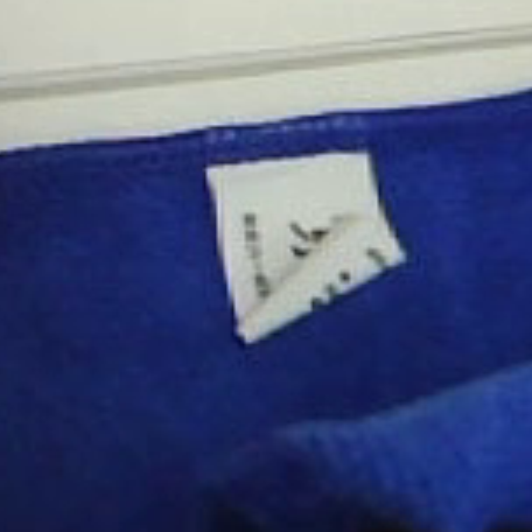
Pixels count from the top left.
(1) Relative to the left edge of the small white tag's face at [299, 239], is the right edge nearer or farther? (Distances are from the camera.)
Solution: Farther
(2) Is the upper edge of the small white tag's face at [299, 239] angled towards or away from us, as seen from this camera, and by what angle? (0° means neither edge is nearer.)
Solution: Away from us by 27 degrees
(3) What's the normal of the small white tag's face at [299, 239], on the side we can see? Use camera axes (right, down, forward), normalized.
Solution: (0.22, -0.43, -0.88)
